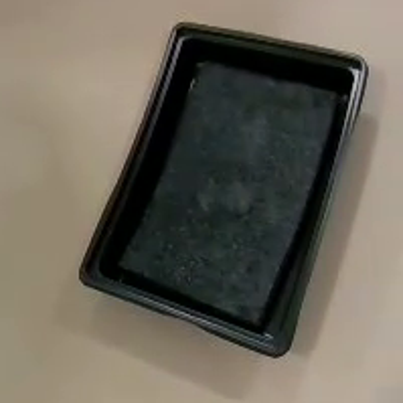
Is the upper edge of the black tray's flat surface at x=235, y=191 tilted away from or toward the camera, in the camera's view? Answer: Away.
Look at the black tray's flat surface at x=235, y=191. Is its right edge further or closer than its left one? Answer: Closer.
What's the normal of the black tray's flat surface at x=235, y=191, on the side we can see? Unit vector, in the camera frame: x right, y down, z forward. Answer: x=-0.20, y=-0.41, z=-0.89
